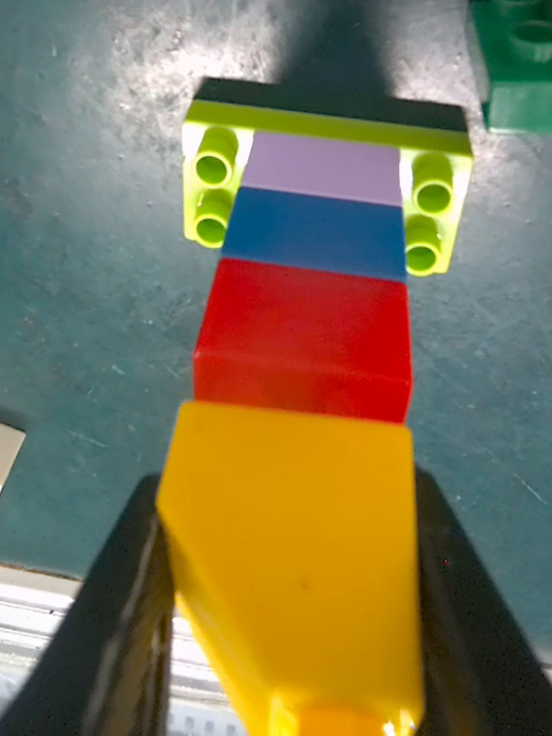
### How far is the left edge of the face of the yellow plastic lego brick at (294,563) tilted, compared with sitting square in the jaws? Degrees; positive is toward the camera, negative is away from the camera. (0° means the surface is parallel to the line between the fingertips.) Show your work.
Normal (right, down, forward): (-0.02, -0.51, -0.86)
Line between the fingertips: (1.00, 0.01, 0.01)
Result: -2

